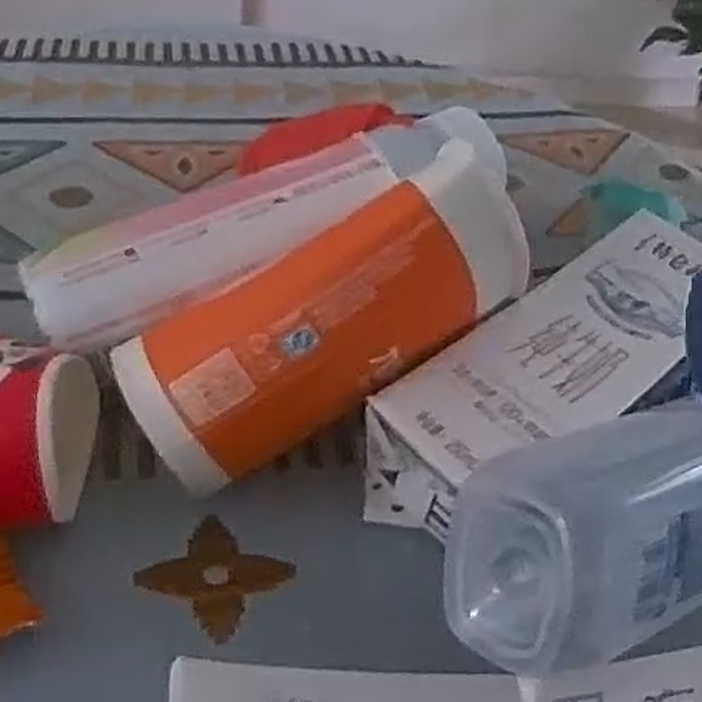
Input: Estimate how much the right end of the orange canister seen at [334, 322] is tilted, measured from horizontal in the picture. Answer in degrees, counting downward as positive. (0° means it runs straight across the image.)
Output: -33
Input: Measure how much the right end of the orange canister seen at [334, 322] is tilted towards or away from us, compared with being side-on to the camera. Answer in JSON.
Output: {"direction": "towards", "degrees": 1}
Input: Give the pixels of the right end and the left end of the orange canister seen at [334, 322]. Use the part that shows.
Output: [516, 197] and [147, 437]
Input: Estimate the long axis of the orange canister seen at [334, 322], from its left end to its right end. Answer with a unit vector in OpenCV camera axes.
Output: (0.83, -0.56, -0.02)
